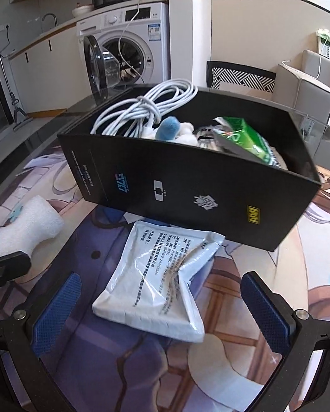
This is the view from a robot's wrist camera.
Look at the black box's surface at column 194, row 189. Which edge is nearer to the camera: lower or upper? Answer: Upper
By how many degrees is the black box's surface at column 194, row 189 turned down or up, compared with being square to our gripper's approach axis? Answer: 38° down
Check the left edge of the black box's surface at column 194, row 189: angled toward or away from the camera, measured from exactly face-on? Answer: Away
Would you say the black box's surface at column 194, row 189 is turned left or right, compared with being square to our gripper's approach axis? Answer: Left
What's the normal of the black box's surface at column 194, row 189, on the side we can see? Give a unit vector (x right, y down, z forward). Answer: [-0.34, 0.71, -0.62]
